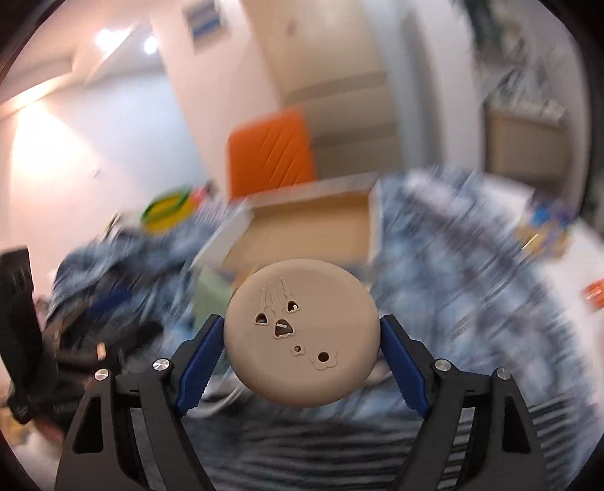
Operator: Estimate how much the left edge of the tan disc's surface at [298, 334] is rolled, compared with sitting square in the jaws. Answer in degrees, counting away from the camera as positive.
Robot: 3
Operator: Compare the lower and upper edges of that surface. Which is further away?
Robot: upper
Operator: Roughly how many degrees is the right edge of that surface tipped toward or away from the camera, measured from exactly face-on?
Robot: toward by 4°
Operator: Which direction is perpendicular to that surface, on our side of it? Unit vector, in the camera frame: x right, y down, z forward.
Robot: [-0.05, -0.58, -0.81]
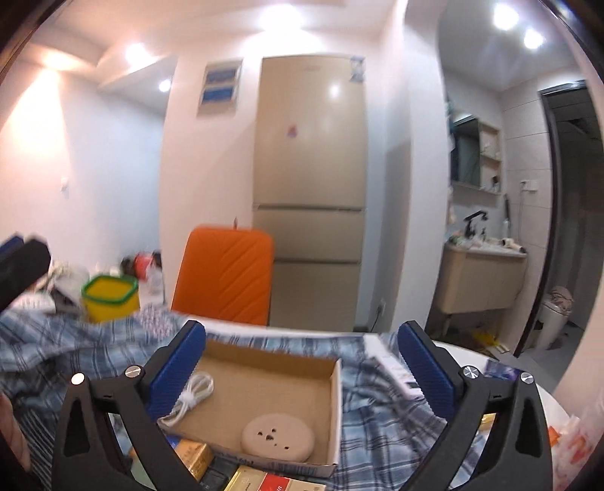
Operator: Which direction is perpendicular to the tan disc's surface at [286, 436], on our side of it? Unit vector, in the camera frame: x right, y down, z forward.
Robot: [0.07, -0.98, -0.17]
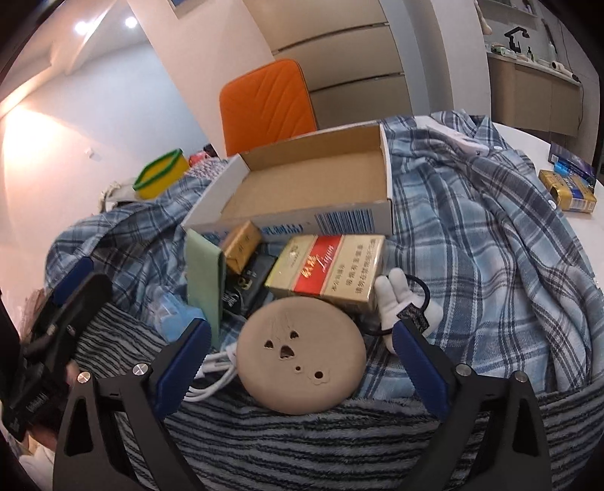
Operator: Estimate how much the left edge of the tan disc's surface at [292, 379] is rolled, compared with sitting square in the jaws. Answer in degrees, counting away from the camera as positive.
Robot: 0
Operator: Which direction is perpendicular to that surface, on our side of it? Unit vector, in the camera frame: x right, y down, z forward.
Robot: [0.00, -0.71, -0.70]
